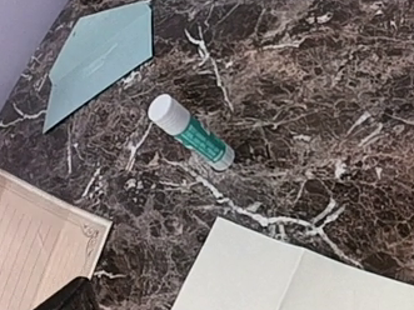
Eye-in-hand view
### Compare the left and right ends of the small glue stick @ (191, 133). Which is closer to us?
left

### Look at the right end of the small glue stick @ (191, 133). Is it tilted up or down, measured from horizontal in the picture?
down

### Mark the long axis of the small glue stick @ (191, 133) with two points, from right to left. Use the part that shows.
(231, 163) and (152, 102)

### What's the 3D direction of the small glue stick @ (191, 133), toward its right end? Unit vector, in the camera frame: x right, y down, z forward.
x=0.60, y=0.43, z=0.67

